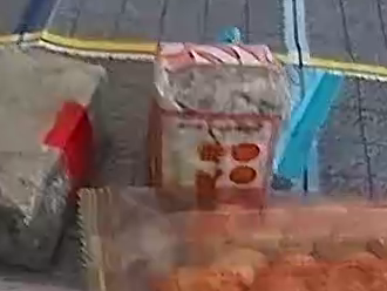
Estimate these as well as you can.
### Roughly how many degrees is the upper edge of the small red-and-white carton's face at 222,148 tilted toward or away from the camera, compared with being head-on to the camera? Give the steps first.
Normal (right, down, forward): [0.06, 0.73, -0.68]
Result: Toward the camera by 47°

